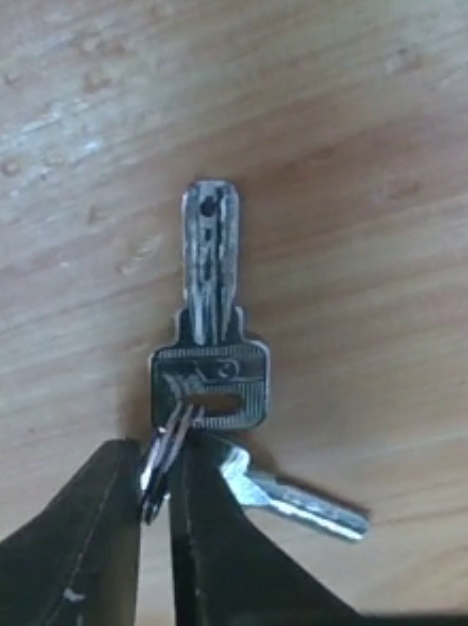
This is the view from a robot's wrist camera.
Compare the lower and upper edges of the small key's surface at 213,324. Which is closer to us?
upper
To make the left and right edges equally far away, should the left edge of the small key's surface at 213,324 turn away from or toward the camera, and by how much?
turn it toward the camera by 7°
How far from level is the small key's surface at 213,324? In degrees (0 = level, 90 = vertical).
4°
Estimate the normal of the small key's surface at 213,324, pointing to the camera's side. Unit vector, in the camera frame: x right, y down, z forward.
(-0.09, 0.48, -0.87)
